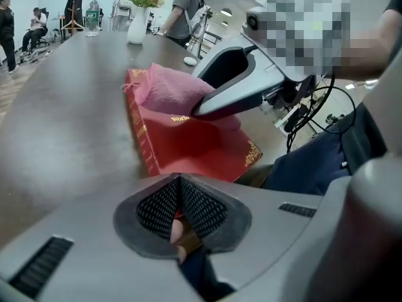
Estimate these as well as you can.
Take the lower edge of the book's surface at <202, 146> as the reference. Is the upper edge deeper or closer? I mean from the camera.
Deeper
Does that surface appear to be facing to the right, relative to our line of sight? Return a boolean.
True
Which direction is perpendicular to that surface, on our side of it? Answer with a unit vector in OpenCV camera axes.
(0.40, -0.48, -0.78)
